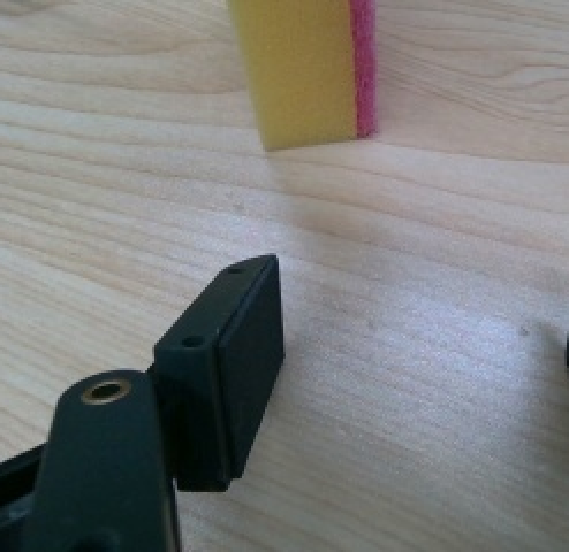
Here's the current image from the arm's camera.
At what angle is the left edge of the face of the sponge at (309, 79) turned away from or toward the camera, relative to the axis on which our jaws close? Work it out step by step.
Normal (right, down, forward): x=0.05, y=0.88, z=-0.47
Line between the fingertips: x=0.98, y=0.01, z=-0.19
Result: 8 degrees toward the camera.

